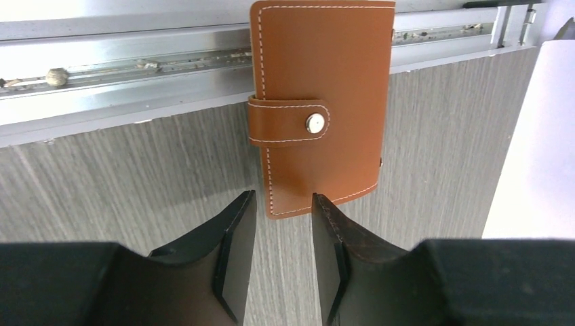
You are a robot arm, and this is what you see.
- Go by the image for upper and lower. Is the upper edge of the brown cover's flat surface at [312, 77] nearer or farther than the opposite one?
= Nearer.
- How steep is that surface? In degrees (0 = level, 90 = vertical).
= 2°.
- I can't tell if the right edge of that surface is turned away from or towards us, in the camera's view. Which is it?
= Away from us.
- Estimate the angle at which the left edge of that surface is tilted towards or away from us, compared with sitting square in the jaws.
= 25° towards us.
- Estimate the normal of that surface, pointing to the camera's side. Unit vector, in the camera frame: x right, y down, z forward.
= [0.43, 0.36, -0.83]
